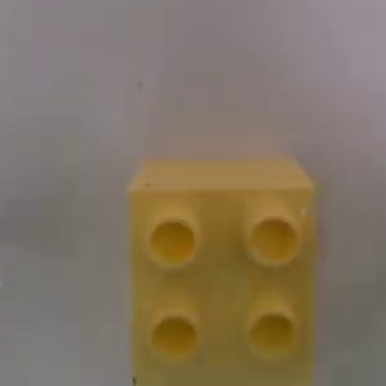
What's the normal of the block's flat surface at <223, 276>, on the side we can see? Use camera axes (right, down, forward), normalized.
[-0.04, 0.24, -0.97]
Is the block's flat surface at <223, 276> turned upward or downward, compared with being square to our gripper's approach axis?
Up
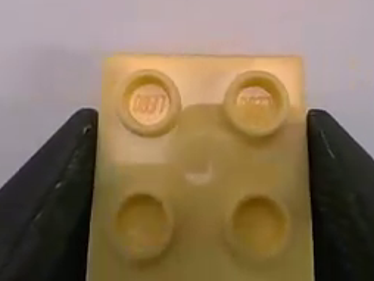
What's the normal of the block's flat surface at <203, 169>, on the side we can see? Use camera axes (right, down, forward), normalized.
[-0.05, -0.02, -1.00]
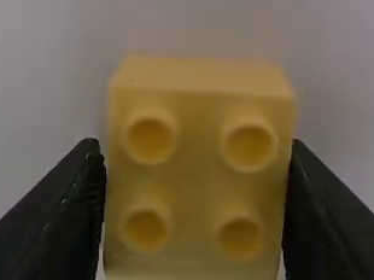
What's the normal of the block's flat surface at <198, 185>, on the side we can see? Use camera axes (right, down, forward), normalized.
[-0.06, 0.45, -0.89]
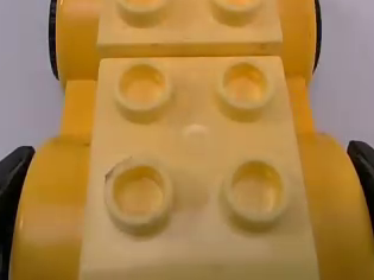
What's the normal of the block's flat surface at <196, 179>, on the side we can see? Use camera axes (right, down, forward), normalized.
[0.01, -0.36, -0.93]
